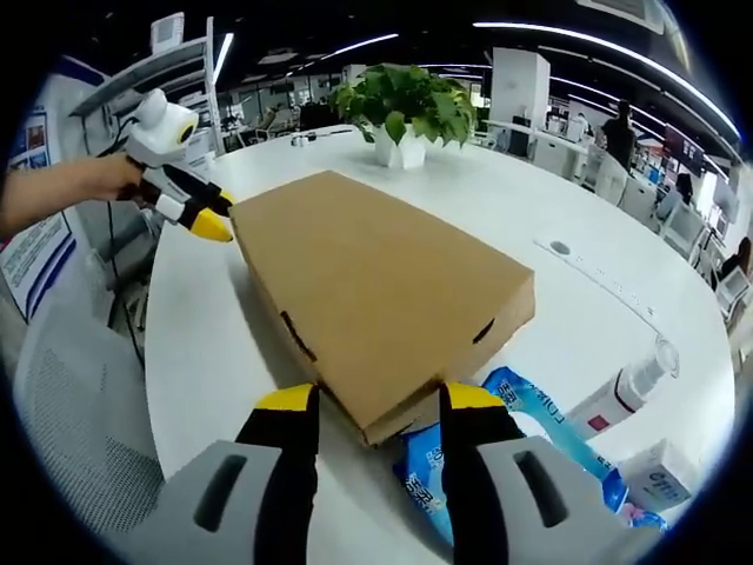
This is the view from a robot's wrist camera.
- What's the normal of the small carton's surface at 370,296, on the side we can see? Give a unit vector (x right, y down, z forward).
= x=-0.06, y=-0.72, z=-0.69
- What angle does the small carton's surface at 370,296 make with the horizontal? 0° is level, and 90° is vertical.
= 2°
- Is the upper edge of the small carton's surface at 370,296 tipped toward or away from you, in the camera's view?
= Away from me
